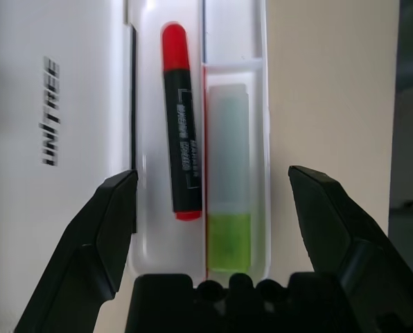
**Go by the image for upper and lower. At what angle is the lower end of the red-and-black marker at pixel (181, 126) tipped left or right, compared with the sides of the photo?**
right by 4 deg

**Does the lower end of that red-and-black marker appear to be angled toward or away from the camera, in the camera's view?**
toward

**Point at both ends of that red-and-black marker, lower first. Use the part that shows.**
(188, 220) and (173, 23)

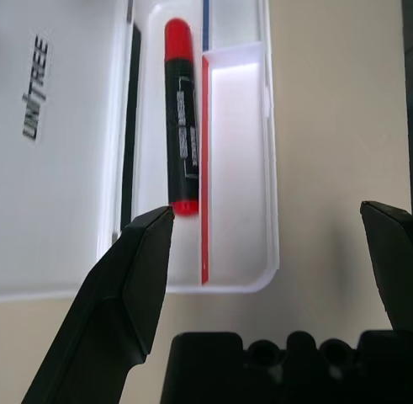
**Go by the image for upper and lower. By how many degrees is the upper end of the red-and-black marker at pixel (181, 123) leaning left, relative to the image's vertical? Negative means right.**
3

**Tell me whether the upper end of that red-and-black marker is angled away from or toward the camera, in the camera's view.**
away

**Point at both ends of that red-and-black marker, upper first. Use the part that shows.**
(176, 19) and (187, 215)

